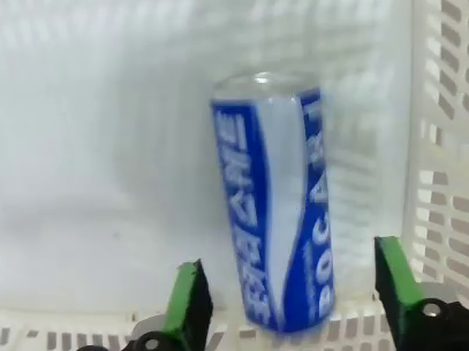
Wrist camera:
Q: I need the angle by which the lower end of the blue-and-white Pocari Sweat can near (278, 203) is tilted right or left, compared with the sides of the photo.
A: 6 degrees right
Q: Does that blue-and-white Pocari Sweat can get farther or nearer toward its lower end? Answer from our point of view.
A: farther
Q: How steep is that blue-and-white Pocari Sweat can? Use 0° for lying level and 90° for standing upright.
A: 1 degree
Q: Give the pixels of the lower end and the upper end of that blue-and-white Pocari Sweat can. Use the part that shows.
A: (292, 333) and (264, 72)
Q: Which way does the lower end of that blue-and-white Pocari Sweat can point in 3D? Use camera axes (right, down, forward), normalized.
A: [0.13, 0.93, 0.34]
